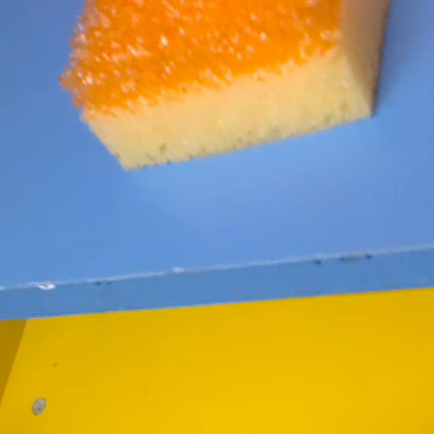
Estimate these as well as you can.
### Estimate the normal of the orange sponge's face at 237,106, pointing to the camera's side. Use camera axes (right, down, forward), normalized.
(-0.26, 0.76, -0.59)

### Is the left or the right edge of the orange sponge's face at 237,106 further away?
left

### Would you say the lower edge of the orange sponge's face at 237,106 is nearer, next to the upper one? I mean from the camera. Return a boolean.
false

